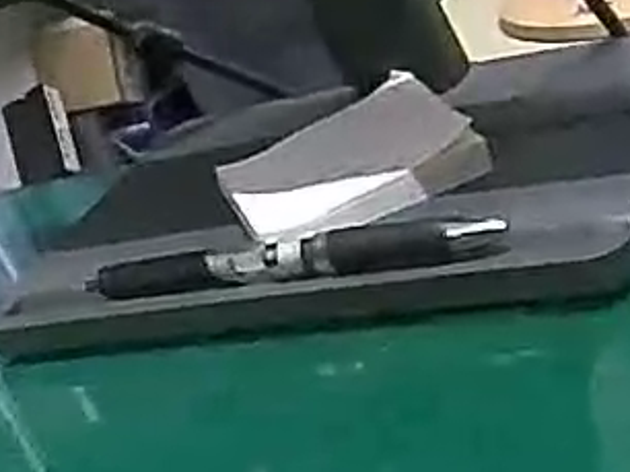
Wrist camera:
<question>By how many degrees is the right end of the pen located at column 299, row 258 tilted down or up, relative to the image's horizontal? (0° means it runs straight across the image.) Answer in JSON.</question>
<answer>{"direction": "up", "degrees": 7}</answer>
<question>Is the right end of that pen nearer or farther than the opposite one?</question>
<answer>nearer</answer>
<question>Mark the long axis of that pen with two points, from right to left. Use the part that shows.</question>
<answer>column 509, row 235 and column 89, row 285</answer>
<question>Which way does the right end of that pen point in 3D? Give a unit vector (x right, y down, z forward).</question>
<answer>x=0.83, y=-0.12, z=-0.54</answer>
